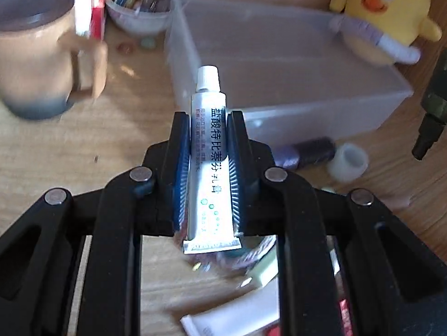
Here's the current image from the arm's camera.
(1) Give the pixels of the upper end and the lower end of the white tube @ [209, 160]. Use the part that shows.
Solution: [208, 65] and [211, 254]
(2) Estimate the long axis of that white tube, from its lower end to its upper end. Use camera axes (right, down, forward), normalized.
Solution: [-0.03, -0.98, 0.21]
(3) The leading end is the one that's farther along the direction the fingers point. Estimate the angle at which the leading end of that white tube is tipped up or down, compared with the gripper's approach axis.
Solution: 39° up.
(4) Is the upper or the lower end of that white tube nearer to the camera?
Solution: The lower end.
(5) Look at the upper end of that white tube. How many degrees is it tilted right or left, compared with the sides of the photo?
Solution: 1° left.
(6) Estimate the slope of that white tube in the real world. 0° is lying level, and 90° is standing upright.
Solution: 16°.
